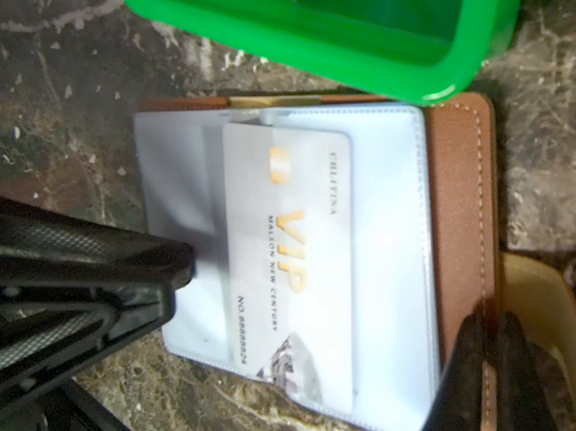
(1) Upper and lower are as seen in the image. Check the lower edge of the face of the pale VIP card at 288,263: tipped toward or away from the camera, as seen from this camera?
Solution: Away from the camera
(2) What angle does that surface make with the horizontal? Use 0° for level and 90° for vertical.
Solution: 1°
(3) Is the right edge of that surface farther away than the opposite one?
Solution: Nope
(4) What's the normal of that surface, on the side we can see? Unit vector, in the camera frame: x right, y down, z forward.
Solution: x=-0.77, y=0.24, z=-0.60
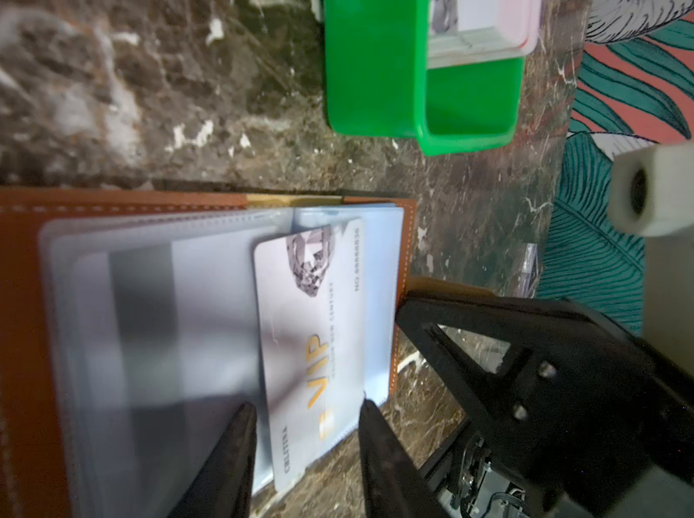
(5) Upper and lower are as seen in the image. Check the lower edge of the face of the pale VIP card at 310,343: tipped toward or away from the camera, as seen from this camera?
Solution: Away from the camera
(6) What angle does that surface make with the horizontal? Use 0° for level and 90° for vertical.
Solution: 1°
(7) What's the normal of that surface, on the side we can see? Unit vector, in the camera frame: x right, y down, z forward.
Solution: x=0.78, y=0.17, z=-0.61
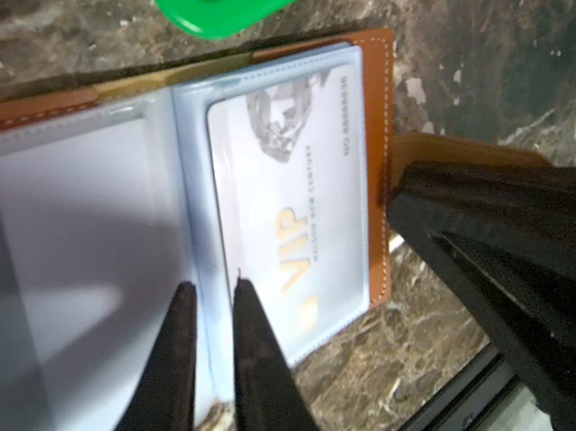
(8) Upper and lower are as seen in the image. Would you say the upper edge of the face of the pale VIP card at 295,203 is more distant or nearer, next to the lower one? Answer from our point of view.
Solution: Nearer
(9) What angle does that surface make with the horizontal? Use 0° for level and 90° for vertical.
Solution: 1°
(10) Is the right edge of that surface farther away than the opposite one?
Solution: Yep
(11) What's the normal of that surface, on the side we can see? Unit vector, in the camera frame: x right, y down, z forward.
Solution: x=0.63, y=0.38, z=-0.67
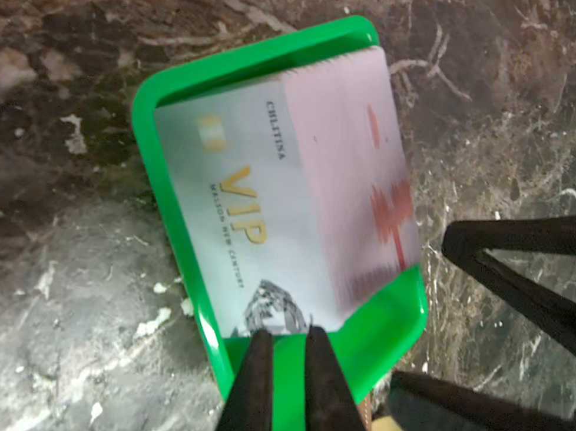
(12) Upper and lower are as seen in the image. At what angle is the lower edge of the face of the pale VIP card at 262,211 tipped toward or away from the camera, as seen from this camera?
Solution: 27° away from the camera
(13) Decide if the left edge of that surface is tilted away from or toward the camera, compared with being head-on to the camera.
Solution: Away from the camera
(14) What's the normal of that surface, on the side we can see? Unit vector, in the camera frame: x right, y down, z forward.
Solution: x=-0.18, y=0.45, z=-0.88
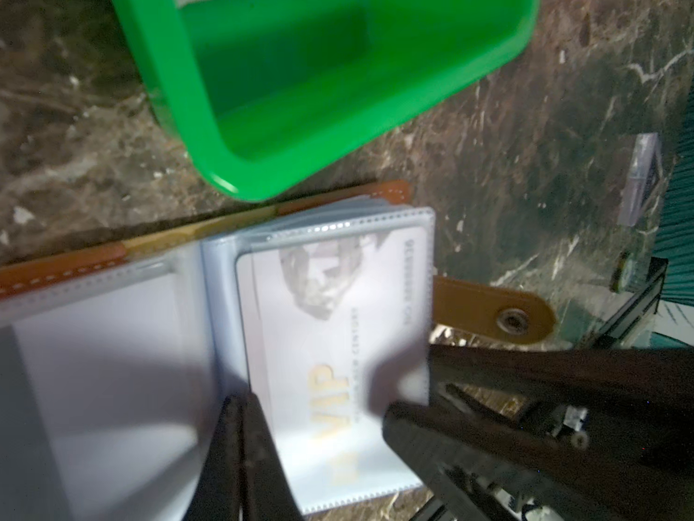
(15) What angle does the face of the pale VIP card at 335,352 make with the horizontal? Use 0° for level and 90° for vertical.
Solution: 21°
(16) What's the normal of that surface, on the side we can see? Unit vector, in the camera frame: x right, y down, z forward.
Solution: x=0.43, y=0.28, z=-0.86
